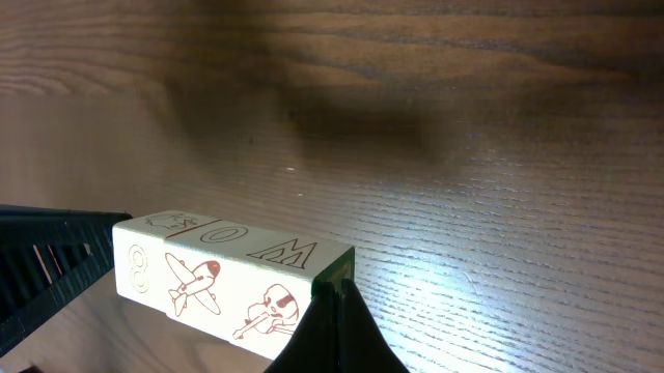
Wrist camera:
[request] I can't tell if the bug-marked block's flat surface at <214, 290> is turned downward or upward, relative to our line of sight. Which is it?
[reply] downward
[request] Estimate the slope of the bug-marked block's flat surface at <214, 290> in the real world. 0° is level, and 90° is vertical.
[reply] 4°
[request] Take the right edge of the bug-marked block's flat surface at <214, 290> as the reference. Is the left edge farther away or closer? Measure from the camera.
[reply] farther away
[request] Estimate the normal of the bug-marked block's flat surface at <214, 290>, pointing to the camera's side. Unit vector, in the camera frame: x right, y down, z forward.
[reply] [-0.43, 0.13, -0.89]
